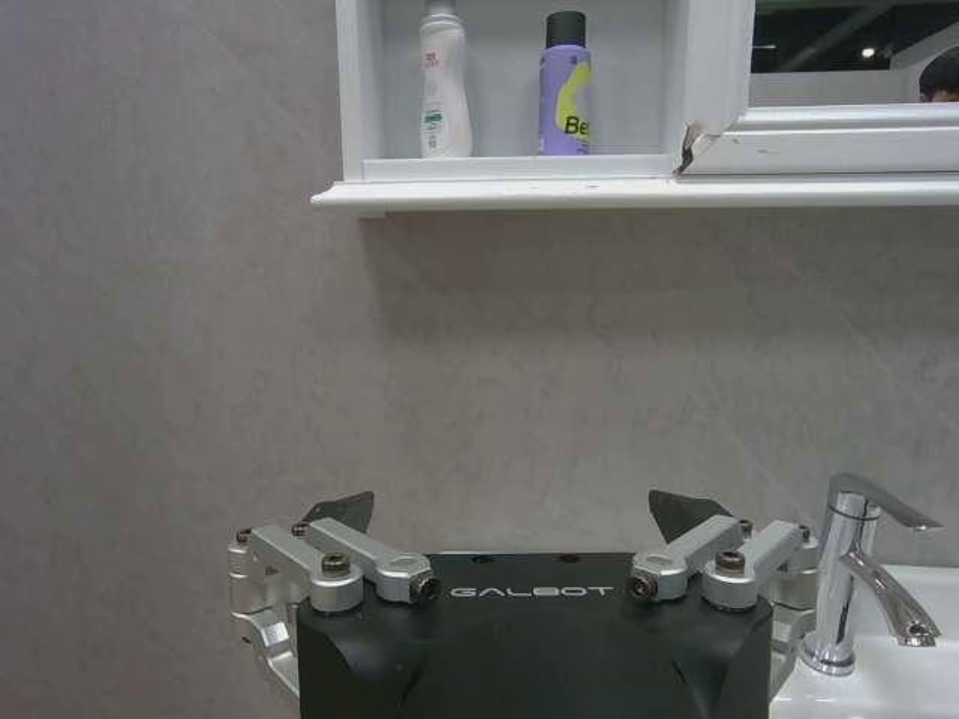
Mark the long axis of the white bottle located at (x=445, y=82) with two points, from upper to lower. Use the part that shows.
(x=441, y=0) and (x=447, y=157)

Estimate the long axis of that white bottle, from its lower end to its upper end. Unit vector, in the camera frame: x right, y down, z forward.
[-0.03, -0.99, -0.15]

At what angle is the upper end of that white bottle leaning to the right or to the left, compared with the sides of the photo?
To the left by 2 degrees

